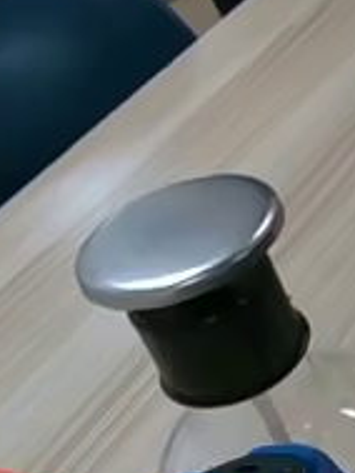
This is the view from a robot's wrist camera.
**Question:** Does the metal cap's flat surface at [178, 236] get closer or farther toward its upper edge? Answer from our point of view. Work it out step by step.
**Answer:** Normal (right, down, forward): (-0.37, -0.79, -0.49)
Result: farther

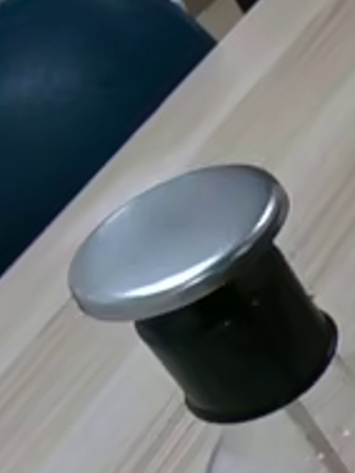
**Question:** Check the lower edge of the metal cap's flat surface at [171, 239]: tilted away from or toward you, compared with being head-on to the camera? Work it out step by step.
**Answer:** Normal (right, down, forward): (-0.48, -0.76, -0.44)
Result: toward

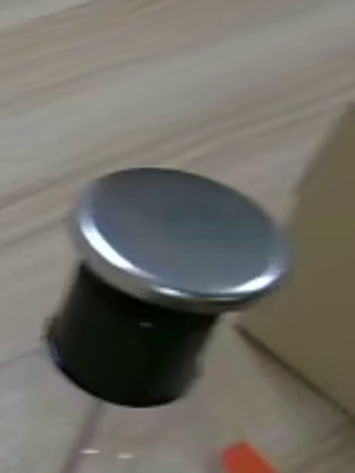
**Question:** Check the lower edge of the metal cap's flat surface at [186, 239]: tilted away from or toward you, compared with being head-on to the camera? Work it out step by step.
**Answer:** Normal (right, down, forward): (0.32, -0.76, -0.56)
Result: toward

